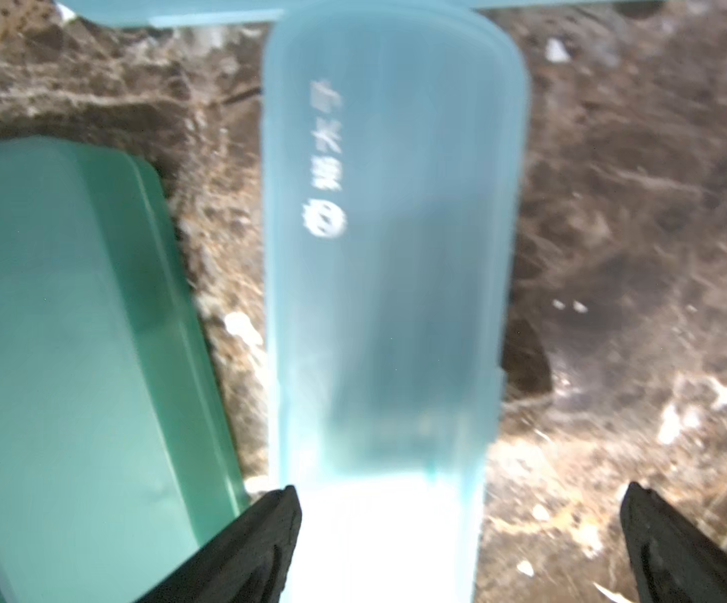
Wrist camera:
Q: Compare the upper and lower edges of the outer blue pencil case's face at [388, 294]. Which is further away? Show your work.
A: Normal (right, down, forward): (-0.24, 0.20, -0.95)
Result: The lower edge
